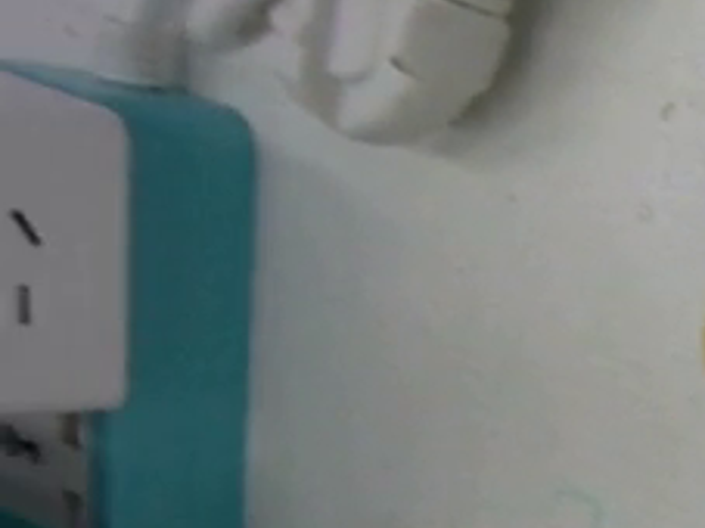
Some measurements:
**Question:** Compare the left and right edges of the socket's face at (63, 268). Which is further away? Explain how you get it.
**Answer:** Normal (right, down, forward): x=0.66, y=0.17, z=-0.73
Result: The right edge.

